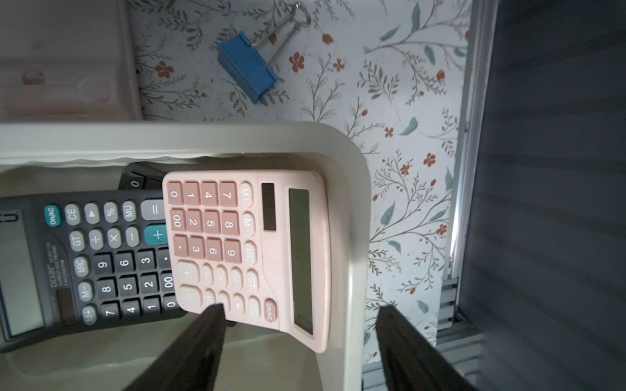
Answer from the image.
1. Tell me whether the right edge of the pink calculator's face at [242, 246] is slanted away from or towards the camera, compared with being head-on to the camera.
towards the camera
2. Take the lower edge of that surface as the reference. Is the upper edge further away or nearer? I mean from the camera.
nearer
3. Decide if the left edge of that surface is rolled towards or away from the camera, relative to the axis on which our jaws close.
away from the camera
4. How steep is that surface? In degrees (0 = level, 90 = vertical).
28°
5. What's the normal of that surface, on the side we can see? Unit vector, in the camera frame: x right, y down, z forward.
[-0.25, 0.16, -0.96]
